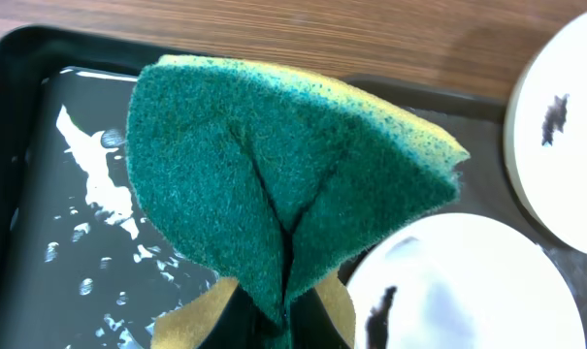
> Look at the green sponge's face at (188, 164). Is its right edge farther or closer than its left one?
Closer.
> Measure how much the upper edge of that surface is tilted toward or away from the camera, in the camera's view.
22° toward the camera.
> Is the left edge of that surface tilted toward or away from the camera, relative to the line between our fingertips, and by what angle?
8° away from the camera.
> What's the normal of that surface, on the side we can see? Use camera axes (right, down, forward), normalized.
(-0.09, 0.37, -0.92)
